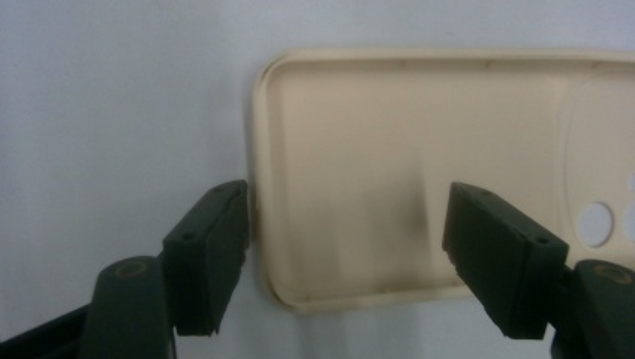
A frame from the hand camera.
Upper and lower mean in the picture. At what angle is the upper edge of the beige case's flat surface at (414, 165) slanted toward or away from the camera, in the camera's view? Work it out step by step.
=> Normal (right, down, forward): [0.15, 0.05, -0.99]
Result: 0°
